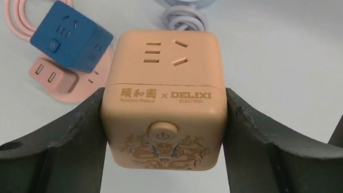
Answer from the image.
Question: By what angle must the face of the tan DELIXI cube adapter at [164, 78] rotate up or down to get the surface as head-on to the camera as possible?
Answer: Turn it down by 38 degrees

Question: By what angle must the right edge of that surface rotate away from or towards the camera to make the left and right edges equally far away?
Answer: Turn it away from the camera by 1 degree

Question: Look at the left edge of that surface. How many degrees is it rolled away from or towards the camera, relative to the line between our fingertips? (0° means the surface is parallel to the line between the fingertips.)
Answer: 0 degrees

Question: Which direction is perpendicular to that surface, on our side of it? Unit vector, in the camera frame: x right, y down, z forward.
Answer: x=0.01, y=-0.57, z=-0.82

